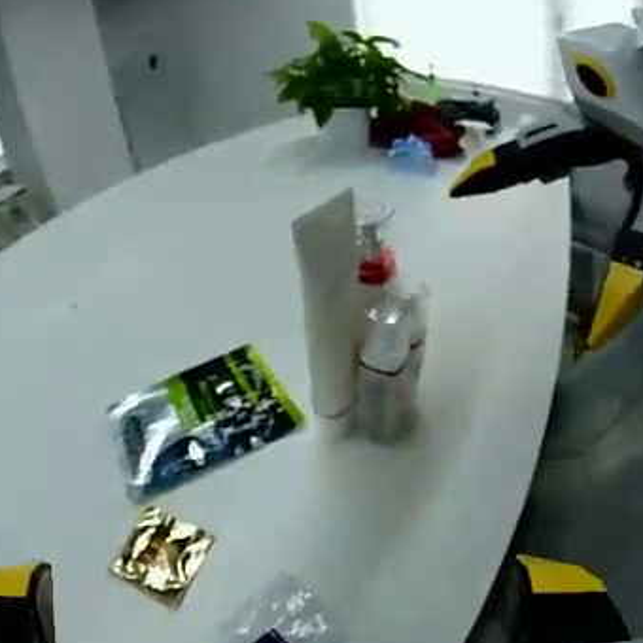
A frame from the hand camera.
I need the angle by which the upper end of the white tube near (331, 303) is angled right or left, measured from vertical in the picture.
2° left

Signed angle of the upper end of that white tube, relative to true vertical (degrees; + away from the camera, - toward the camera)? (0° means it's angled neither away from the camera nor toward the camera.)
3

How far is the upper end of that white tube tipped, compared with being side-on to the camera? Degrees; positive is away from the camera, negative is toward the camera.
-34

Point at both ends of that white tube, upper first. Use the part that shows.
(326, 190) and (333, 417)

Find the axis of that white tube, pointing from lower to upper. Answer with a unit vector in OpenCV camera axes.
(-0.03, -0.83, -0.56)

